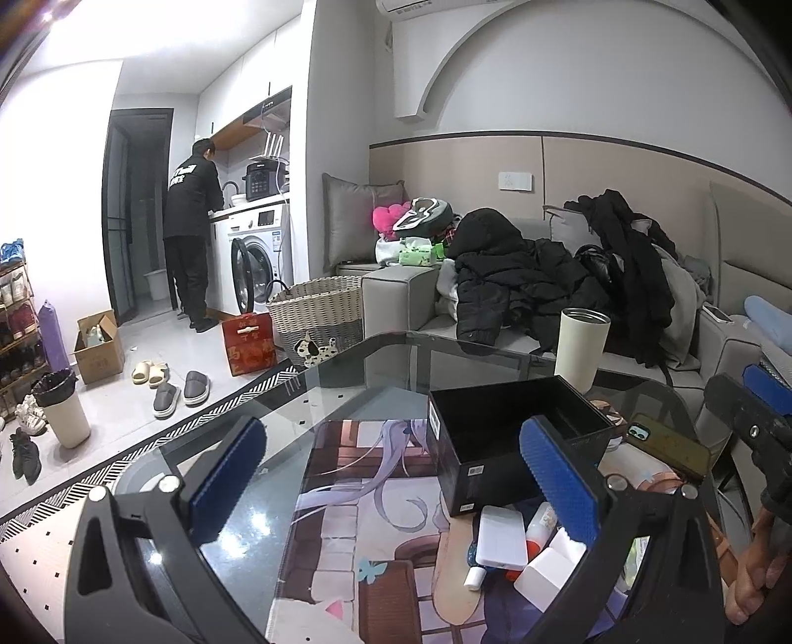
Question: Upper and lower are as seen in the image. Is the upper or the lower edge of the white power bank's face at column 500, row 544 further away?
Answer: Upper.

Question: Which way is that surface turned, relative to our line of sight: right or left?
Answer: Right.

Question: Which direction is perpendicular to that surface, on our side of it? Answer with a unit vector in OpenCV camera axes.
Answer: x=0.21, y=-0.98, z=0.00

